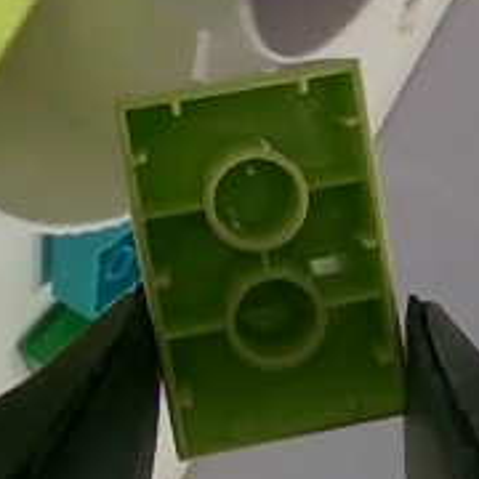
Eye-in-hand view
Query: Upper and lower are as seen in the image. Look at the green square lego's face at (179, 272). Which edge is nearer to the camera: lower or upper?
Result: the upper edge
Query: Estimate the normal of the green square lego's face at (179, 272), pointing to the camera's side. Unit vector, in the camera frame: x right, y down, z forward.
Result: [0.03, 0.14, -0.99]
